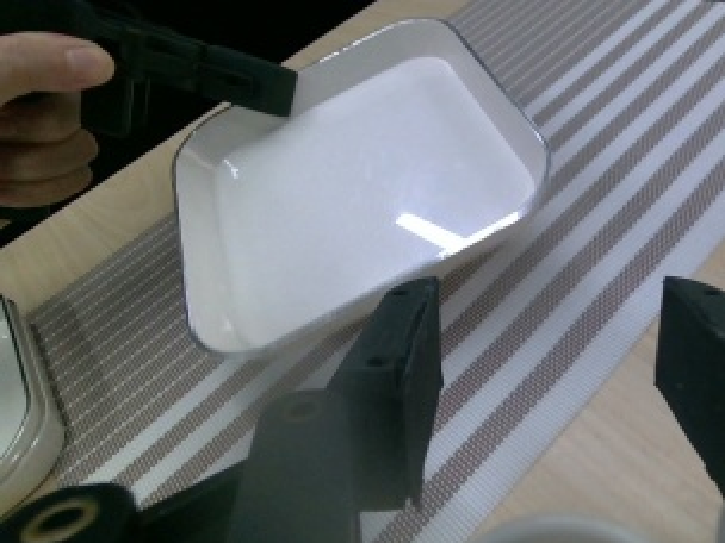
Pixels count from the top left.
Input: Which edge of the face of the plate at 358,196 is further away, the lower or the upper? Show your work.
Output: Normal (right, down, forward): [-0.44, -0.45, -0.77]
Result: upper
